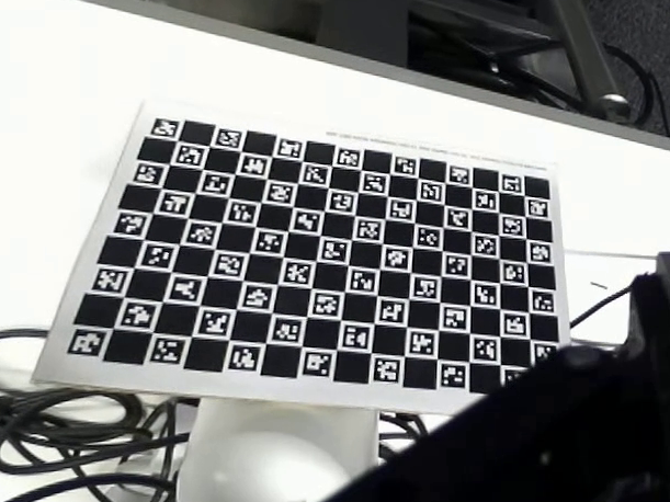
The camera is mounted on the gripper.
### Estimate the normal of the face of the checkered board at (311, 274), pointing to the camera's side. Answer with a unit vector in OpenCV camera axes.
x=0.08, y=-0.56, z=-0.82

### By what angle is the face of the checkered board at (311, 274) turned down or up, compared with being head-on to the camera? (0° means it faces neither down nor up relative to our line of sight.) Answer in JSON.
{"direction": "up", "degrees": 33}

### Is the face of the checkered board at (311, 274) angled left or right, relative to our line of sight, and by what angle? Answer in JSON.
{"direction": "right", "degrees": 4}

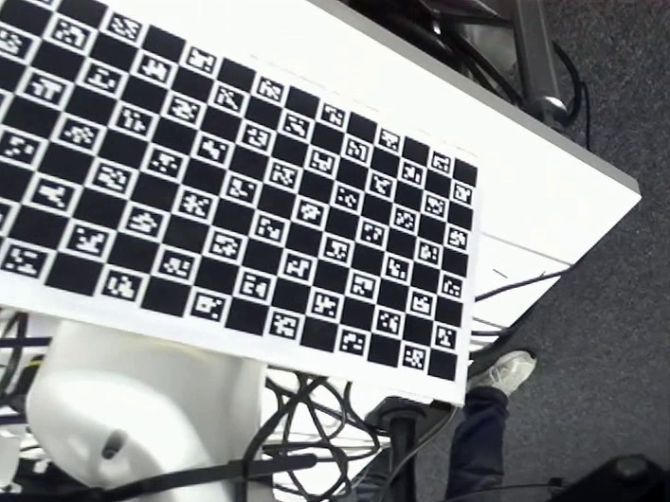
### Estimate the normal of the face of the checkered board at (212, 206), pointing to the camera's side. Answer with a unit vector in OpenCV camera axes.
x=0.29, y=-0.44, z=-0.85

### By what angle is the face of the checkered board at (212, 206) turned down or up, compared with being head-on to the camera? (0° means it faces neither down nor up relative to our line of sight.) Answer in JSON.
{"direction": "up", "degrees": 29}

